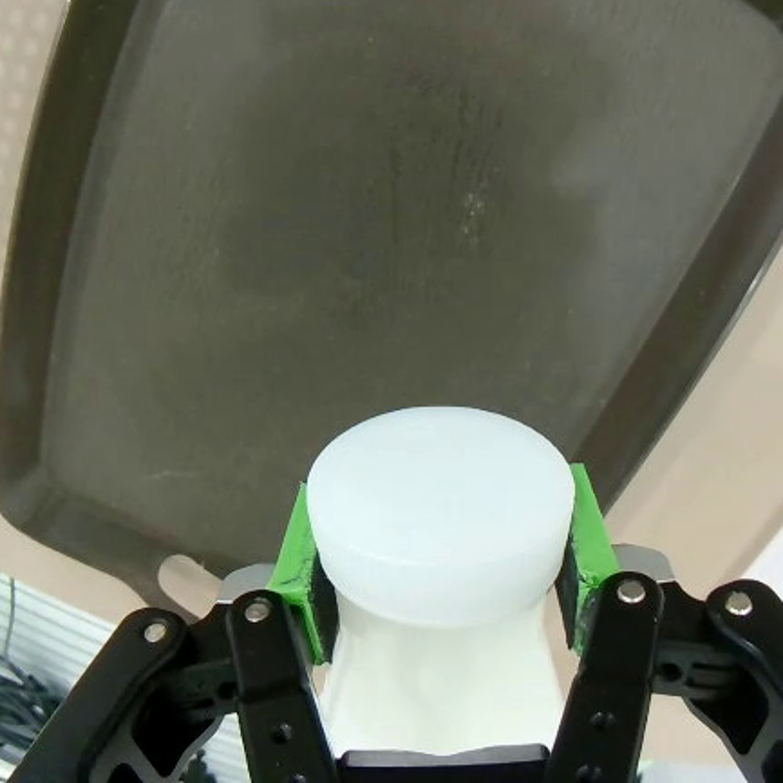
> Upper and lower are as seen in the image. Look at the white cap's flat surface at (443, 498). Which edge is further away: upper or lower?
upper
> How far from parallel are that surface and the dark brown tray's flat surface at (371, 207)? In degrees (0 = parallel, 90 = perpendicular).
81 degrees
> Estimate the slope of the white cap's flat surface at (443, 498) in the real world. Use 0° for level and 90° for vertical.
81 degrees
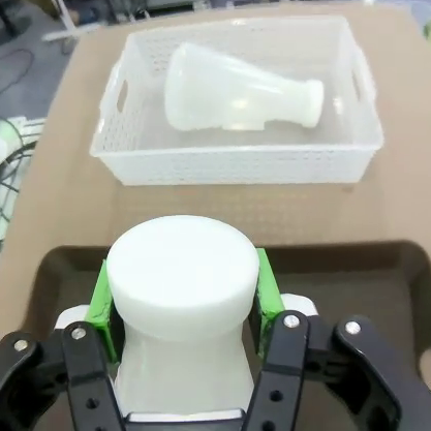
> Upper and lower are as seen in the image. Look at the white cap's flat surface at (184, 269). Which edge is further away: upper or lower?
upper
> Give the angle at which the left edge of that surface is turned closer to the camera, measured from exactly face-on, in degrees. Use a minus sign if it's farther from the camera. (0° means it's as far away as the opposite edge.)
0
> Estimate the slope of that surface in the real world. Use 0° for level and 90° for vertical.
33 degrees
